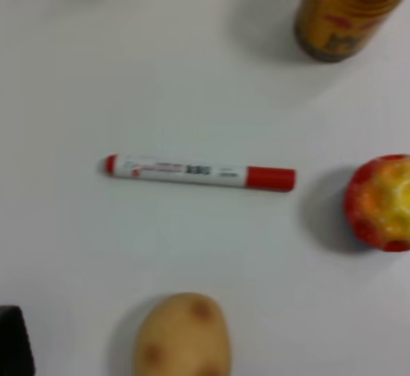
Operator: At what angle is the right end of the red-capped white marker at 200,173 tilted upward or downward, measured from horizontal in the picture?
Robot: 5° down
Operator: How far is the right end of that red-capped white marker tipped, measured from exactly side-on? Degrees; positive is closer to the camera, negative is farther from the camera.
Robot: 2
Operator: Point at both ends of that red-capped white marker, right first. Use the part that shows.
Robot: 295,182 and 105,165
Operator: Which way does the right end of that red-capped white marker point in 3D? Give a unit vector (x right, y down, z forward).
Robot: x=1.00, y=0.09, z=-0.03
